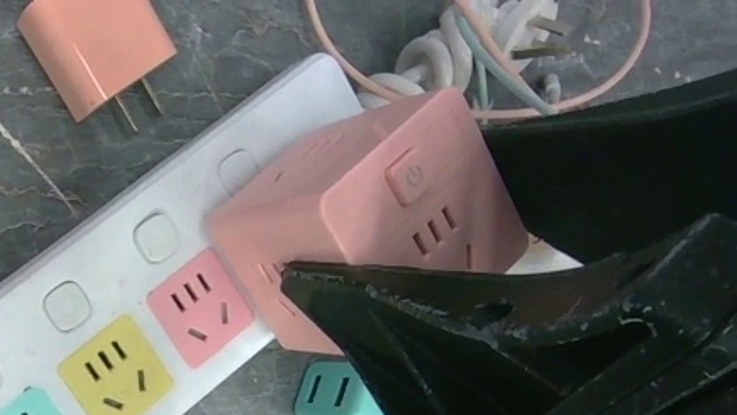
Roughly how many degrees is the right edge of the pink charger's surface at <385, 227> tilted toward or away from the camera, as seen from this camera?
44 degrees away from the camera.
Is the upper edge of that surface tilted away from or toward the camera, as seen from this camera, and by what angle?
4 degrees away from the camera.
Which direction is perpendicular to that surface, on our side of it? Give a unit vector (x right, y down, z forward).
(0.67, -0.07, -0.73)
